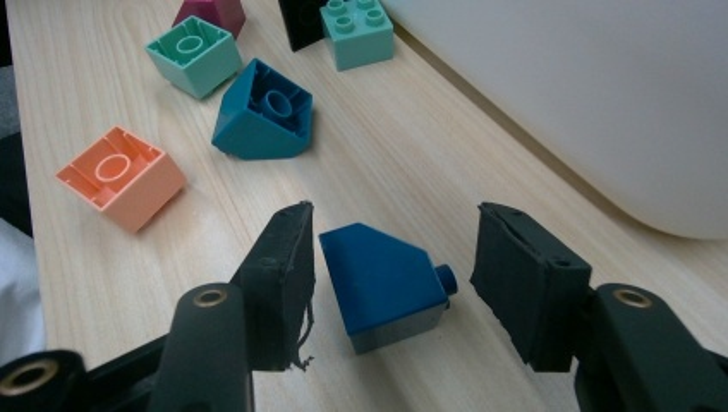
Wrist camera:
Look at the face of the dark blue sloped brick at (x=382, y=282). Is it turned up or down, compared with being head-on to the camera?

Up.

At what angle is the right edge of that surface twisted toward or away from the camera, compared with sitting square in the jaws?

4 degrees toward.

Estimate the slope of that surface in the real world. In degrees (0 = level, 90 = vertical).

1 degree.

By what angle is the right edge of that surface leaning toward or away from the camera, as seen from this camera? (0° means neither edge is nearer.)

1 degree toward.

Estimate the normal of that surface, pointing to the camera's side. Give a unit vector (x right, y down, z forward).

(-0.07, -0.50, -0.86)

